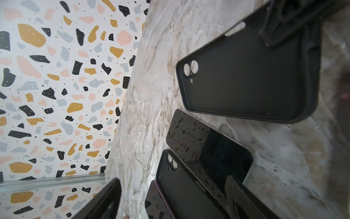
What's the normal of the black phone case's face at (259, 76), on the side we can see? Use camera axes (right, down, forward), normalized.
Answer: (-0.89, 0.19, -0.41)
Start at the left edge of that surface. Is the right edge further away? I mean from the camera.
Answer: nope
